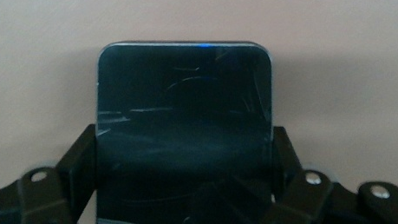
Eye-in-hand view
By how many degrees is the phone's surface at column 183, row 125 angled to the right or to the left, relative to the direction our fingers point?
1 degree left
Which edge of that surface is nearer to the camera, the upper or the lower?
Upper
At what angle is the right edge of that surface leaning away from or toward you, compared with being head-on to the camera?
6 degrees toward
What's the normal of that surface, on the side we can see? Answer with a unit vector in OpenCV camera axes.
x=-0.05, y=0.21, z=-0.98
